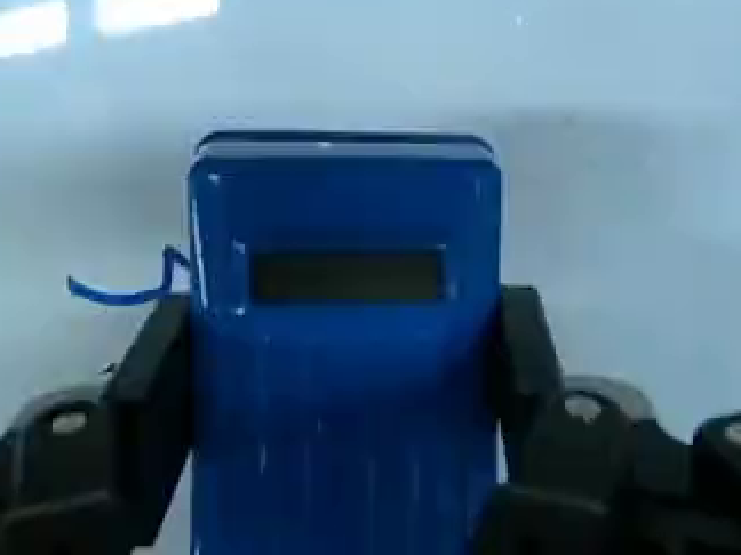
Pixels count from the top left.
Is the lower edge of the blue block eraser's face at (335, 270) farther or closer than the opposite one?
Farther.
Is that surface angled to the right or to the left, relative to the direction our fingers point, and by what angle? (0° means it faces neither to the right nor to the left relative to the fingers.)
Right by 3°.
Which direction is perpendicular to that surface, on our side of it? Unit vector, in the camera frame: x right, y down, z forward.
x=0.01, y=0.26, z=-0.96
